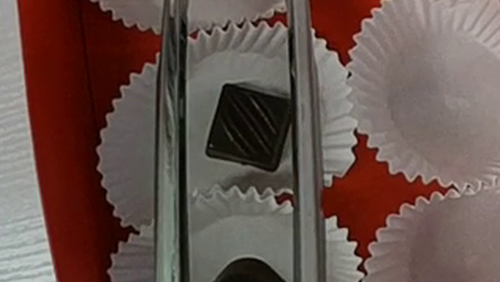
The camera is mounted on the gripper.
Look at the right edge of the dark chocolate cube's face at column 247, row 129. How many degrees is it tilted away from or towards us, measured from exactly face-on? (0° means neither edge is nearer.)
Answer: 2 degrees towards us
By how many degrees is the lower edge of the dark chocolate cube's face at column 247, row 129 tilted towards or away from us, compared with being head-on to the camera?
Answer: 2 degrees away from us
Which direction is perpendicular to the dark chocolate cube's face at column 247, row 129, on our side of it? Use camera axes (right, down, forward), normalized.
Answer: [-0.02, 0.06, -1.00]
